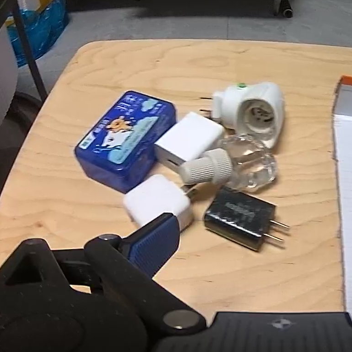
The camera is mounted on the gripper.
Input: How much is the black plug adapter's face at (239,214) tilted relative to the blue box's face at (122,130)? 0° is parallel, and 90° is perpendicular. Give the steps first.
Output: Normal (right, down, forward): x=-0.12, y=-0.61, z=-0.78
Other normal: x=-0.12, y=-0.60, z=-0.79
Result: 1 degree
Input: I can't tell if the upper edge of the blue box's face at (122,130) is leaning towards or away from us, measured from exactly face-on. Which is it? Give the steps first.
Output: Normal (right, down, forward): x=-0.12, y=-0.60, z=-0.79
Result: Away from us
